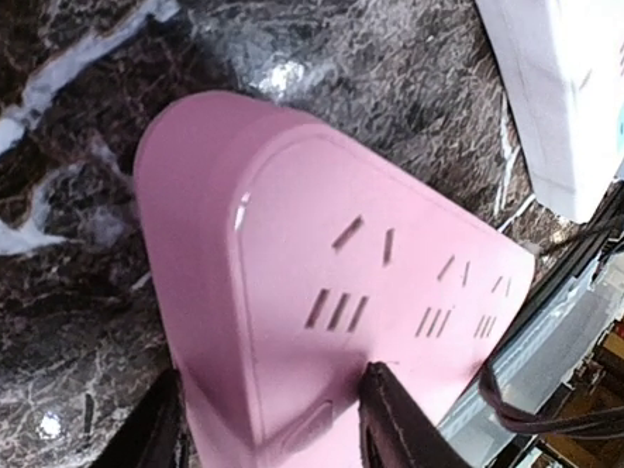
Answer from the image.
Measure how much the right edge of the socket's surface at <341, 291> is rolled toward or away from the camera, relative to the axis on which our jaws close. away from the camera by 38 degrees
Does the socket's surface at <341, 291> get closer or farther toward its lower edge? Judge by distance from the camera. farther
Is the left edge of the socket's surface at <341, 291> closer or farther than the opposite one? closer
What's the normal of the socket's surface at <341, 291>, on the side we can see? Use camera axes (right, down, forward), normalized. (0.69, 0.35, -0.64)
